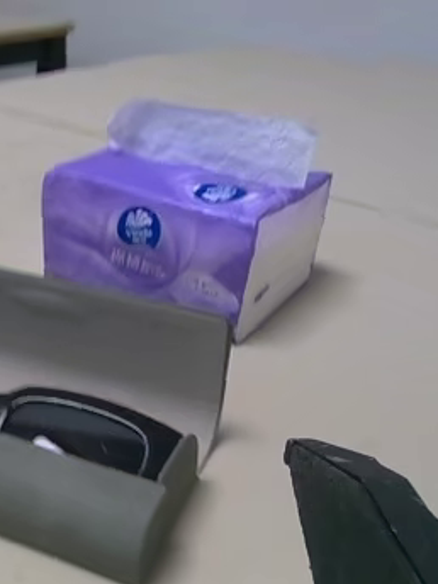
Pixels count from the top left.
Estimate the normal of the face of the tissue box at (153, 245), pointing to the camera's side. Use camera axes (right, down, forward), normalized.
[-0.45, 0.26, -0.86]

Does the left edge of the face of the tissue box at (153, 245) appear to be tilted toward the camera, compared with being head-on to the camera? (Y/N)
N

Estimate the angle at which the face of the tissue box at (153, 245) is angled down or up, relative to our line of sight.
14° down

